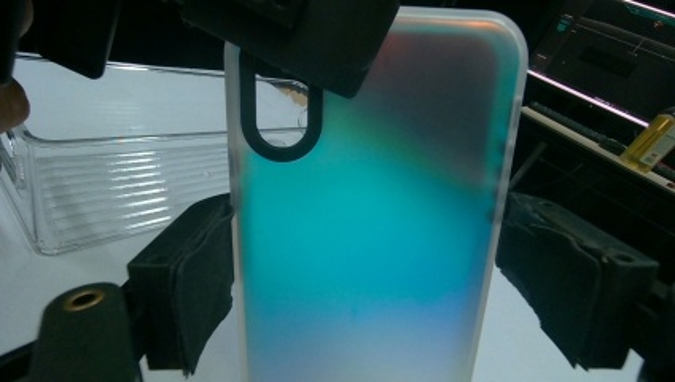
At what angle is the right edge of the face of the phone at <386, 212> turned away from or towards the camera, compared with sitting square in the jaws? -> Away from the camera by 2°
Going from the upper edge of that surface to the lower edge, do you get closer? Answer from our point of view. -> No
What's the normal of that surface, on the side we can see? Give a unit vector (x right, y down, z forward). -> x=0.05, y=0.30, z=-0.95
